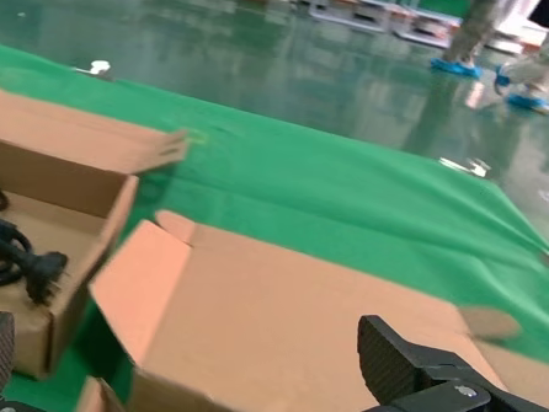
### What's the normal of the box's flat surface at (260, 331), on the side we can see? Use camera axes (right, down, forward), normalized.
[0.30, -0.91, -0.30]

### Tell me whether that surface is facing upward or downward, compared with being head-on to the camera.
upward

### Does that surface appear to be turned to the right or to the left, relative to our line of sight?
to the right

